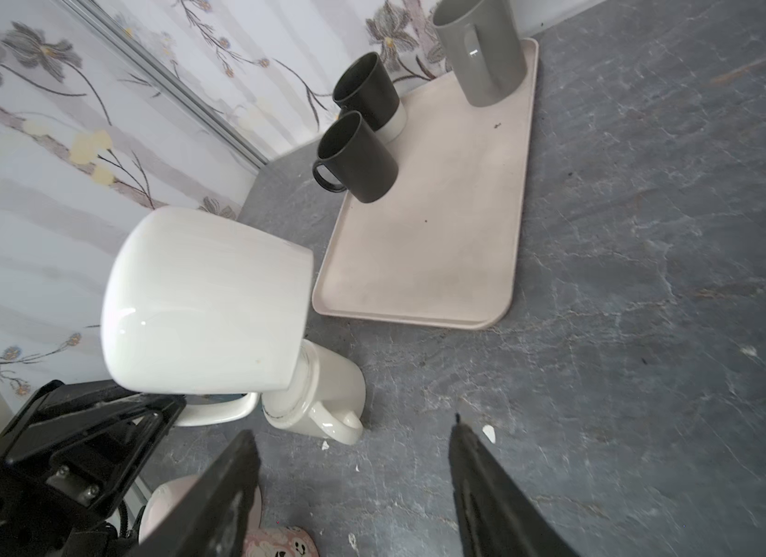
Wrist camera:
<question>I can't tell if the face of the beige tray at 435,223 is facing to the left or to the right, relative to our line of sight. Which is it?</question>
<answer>Left</answer>
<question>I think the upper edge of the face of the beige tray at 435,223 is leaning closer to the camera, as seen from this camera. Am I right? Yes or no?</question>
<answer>No</answer>
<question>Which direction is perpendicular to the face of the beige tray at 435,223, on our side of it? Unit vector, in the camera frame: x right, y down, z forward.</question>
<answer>x=-0.55, y=-0.43, z=-0.71</answer>
